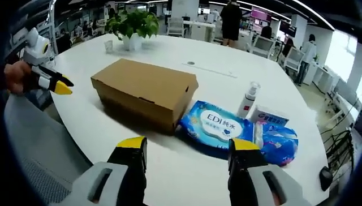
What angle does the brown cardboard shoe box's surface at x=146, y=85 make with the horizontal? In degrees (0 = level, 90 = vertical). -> 1 deg.
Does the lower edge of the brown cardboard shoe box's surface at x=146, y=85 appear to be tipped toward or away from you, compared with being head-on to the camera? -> Toward me.
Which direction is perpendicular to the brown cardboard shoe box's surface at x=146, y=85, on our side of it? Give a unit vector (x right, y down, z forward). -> x=0.04, y=-0.72, z=-0.69
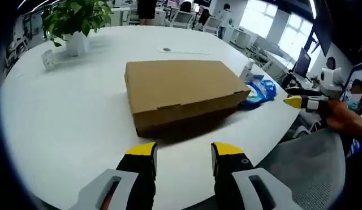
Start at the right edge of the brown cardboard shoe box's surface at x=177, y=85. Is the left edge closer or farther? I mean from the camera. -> Closer.
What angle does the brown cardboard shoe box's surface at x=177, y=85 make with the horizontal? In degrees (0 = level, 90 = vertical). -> 2 deg.
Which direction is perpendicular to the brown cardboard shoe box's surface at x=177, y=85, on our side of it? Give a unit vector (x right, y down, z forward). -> x=0.19, y=-0.64, z=-0.75
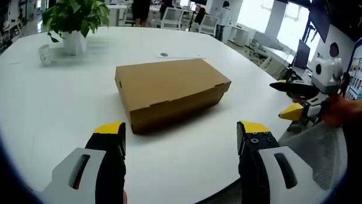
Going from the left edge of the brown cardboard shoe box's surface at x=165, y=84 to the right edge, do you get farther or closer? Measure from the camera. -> Farther.
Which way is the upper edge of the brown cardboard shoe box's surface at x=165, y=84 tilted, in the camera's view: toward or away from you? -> Away from me.
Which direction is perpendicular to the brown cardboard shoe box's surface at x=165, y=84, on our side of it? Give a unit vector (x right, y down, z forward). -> x=0.20, y=-0.69, z=-0.70
